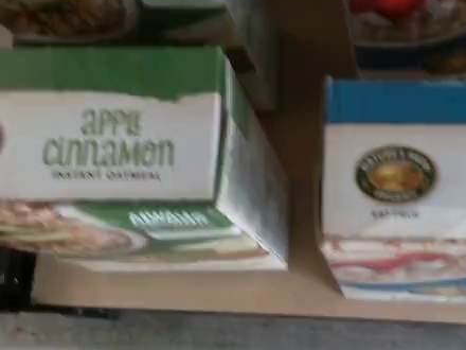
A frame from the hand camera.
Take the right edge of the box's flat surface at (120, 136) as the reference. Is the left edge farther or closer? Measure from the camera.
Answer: Farther
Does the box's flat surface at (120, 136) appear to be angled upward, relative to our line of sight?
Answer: Yes
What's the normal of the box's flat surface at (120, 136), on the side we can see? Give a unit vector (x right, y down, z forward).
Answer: (-0.19, -0.26, -0.95)
